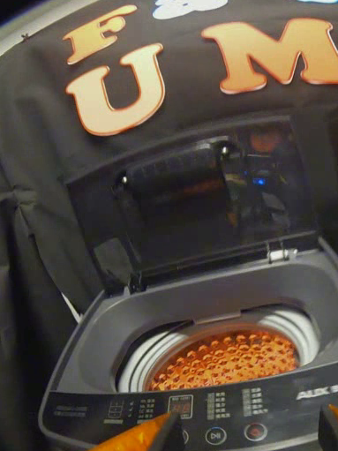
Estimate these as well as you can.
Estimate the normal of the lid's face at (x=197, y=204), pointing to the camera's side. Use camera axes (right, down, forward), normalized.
[-0.20, 0.22, -0.95]
